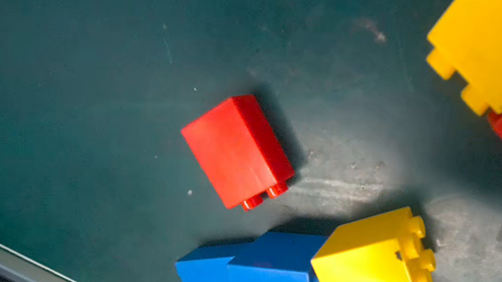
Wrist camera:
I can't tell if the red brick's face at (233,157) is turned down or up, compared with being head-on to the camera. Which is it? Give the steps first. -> Normal (right, down, forward): (-0.56, 0.17, -0.81)
Result: Down
